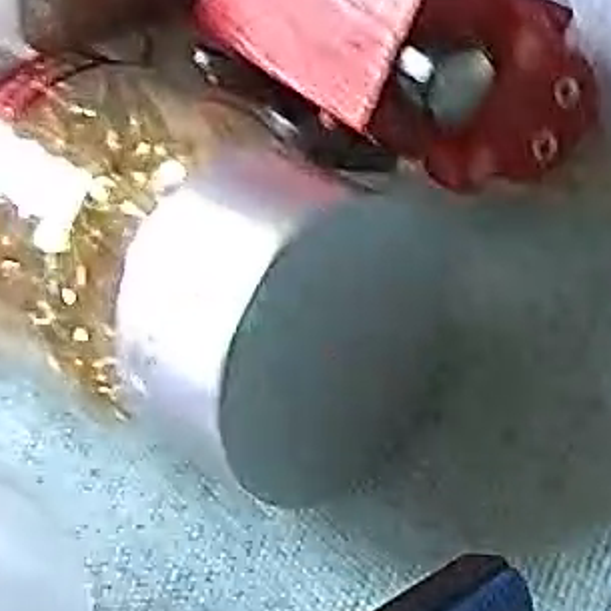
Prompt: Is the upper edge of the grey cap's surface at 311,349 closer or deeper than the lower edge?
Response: Closer.

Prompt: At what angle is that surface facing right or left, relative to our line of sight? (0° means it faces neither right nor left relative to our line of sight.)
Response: 46° right.

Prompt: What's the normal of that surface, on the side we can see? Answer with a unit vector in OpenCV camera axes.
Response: (0.67, 0.33, -0.67)

